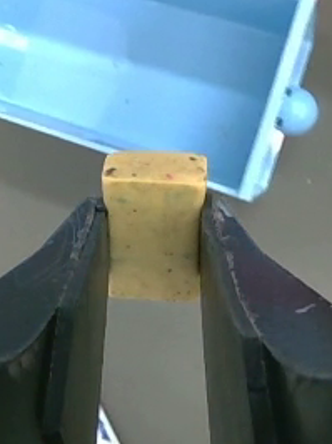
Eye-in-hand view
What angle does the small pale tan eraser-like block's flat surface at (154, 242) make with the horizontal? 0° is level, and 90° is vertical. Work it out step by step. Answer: Normal (right, down, forward): x=-0.01, y=0.53, z=-0.85
Up: x=-0.19, y=0.02, z=-0.98
Result: 32 degrees
